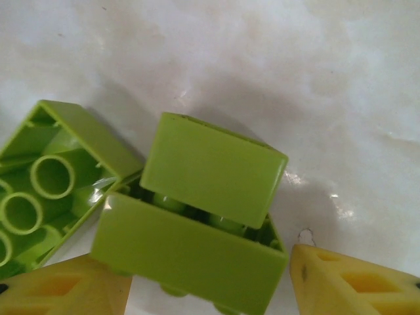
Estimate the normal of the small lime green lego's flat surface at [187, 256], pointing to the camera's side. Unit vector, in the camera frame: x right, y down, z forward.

x=-0.04, y=0.13, z=-0.99

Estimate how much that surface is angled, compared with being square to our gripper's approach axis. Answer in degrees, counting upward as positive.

18

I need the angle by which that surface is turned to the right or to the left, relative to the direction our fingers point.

To the left by 2°

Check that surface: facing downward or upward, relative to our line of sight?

Downward

